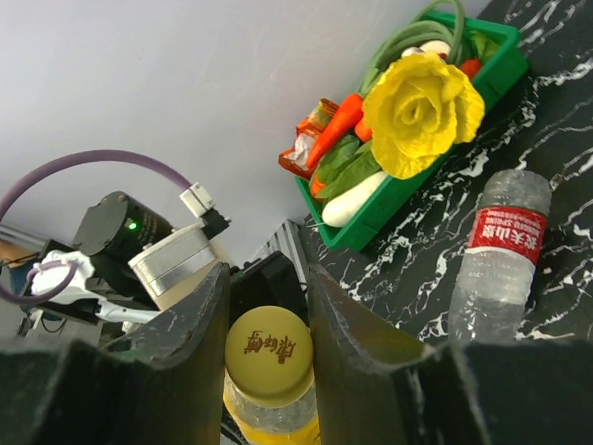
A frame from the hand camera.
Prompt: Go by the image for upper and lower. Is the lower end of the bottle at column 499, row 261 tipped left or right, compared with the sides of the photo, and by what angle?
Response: left by 14°

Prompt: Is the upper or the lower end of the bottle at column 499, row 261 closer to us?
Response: the lower end

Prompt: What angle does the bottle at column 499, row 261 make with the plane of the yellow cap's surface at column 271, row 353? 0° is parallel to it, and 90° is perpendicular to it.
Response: 23°

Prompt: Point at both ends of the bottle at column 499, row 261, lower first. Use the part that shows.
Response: column 476, row 351 and column 521, row 170

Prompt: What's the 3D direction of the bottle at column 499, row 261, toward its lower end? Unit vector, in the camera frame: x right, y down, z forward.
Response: x=-0.29, y=0.95, z=-0.11

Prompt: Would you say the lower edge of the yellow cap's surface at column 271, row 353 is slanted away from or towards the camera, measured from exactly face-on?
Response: towards the camera

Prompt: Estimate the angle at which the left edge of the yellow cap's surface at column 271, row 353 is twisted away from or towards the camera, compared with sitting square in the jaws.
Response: away from the camera by 2°

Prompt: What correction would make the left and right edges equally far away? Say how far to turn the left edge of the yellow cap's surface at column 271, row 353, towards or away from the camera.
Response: turn it towards the camera by 4°

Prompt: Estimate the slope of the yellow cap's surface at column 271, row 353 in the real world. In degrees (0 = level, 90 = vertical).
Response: 51°

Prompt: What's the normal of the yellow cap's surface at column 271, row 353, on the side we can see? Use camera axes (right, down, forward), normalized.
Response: x=-0.01, y=-0.52, z=-0.85

